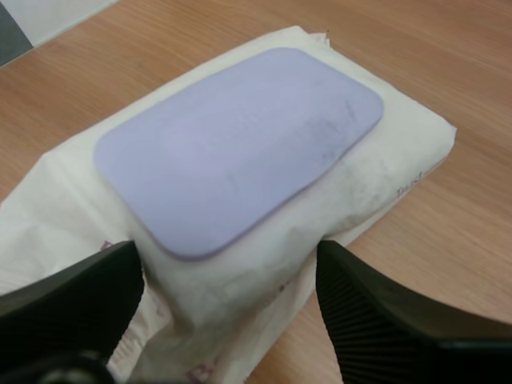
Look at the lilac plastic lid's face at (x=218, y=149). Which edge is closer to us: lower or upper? Lower.
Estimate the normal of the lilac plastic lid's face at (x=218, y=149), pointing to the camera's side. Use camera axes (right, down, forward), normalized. x=0.04, y=-0.58, z=-0.81
